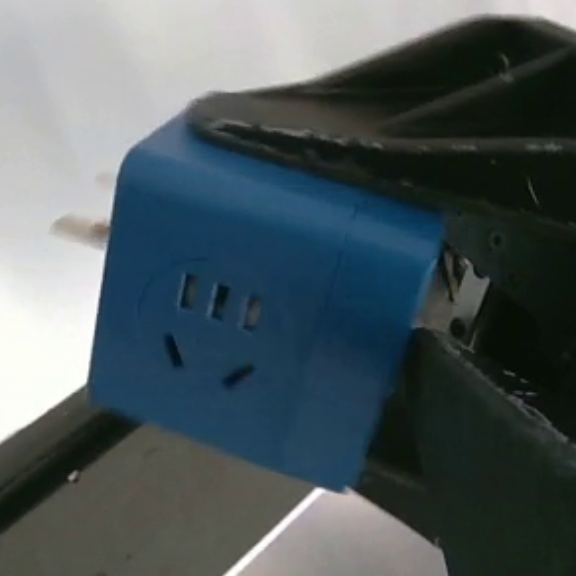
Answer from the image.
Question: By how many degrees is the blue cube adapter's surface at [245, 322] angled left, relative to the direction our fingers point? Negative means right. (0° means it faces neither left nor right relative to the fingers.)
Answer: 17

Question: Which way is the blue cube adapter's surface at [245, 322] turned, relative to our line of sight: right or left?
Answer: Left.

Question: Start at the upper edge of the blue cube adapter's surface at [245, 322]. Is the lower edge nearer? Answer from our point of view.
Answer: No.

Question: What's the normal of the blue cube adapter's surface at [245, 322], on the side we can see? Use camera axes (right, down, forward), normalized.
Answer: [-0.15, 0.40, -0.90]

